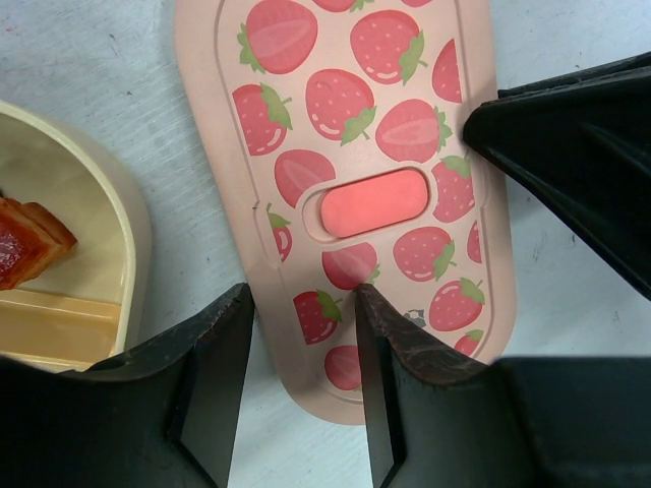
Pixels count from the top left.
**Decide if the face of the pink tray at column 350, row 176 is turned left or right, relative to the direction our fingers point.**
Right.

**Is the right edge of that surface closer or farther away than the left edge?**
Farther away.

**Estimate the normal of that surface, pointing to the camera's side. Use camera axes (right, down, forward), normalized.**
x=0.23, y=0.22, z=-0.95

